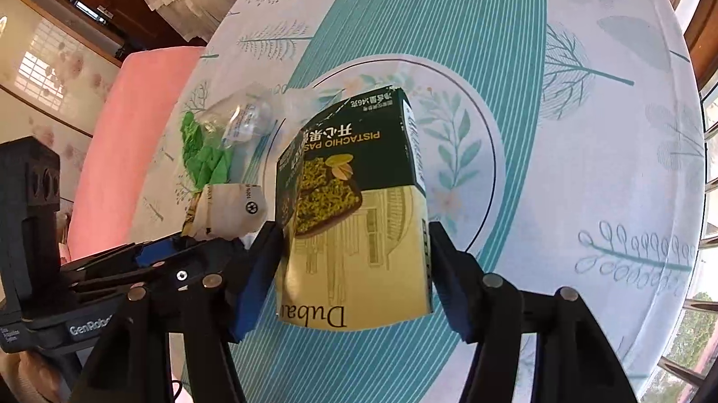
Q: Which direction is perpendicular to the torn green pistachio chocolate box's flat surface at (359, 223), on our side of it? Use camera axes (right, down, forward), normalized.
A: [-0.26, -0.37, -0.89]
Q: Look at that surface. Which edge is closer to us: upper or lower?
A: Lower
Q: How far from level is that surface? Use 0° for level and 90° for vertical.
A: 14 degrees
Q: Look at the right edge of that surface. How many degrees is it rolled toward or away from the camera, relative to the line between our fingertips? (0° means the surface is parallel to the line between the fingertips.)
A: 16 degrees toward
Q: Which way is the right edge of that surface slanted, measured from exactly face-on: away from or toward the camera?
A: Toward
